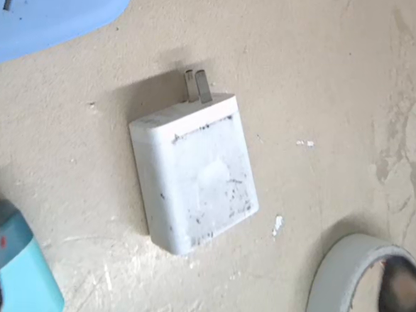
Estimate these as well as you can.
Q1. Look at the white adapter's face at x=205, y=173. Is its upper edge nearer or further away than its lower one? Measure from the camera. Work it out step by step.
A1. Normal (right, down, forward): x=0.55, y=0.12, z=-0.83
Result: Nearer

